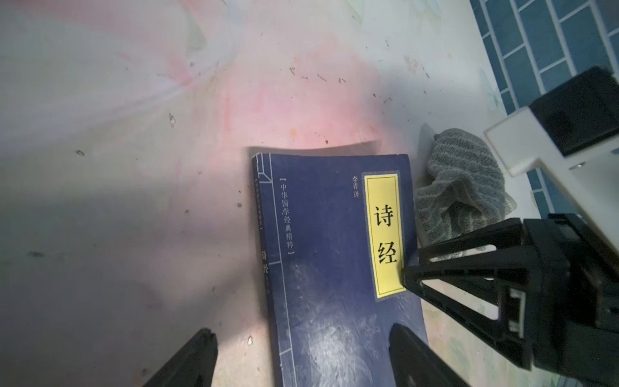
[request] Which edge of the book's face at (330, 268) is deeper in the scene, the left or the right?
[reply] Right
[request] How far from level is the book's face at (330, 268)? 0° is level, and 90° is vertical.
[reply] 5 deg
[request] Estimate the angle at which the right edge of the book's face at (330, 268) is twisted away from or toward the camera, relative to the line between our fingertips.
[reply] 25 deg away
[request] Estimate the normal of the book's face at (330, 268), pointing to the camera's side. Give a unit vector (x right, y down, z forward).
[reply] [0.45, -0.18, -0.87]
